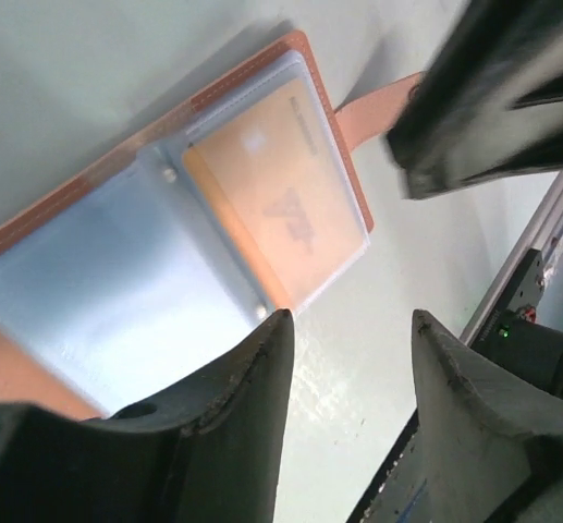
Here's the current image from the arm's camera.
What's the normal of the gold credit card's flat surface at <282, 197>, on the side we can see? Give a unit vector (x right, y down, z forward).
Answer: (0.62, 0.27, -0.74)
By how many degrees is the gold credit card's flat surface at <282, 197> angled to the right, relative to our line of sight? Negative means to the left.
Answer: 39
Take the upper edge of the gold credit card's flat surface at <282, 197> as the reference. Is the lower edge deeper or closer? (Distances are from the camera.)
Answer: Deeper
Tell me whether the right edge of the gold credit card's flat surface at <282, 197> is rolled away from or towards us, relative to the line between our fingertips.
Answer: Away from us
